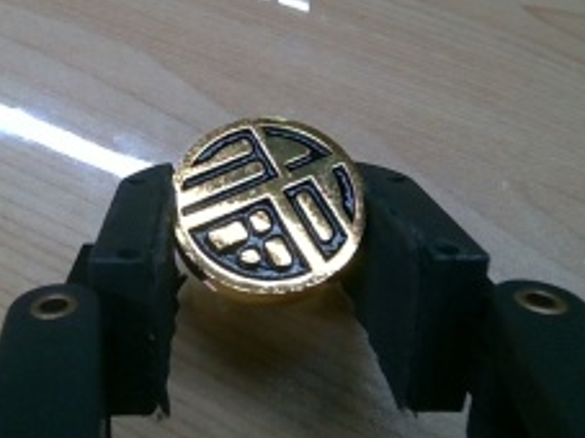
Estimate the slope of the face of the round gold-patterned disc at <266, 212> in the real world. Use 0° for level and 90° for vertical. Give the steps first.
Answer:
Normal (right, down, forward): x=0.06, y=-0.44, z=-0.90
Up: x=0.10, y=-0.40, z=-0.91
Result: 3 deg
